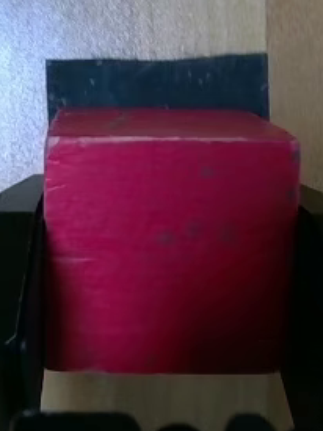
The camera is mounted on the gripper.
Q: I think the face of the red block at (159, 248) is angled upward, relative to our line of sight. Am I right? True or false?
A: False
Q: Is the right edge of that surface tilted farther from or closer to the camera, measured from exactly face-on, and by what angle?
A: 7° farther from the camera
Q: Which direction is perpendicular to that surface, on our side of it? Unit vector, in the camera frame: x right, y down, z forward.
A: (0.11, 0.25, -0.96)
